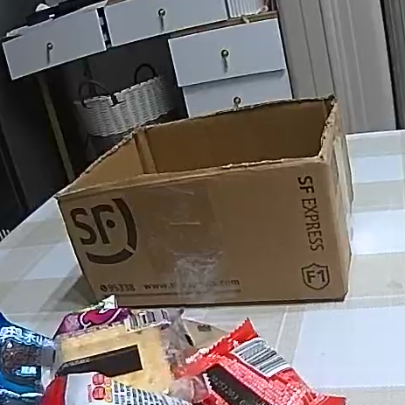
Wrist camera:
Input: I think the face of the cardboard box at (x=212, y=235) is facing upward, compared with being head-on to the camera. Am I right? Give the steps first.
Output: Normal (right, down, forward): (-0.31, 0.44, -0.84)
Result: no
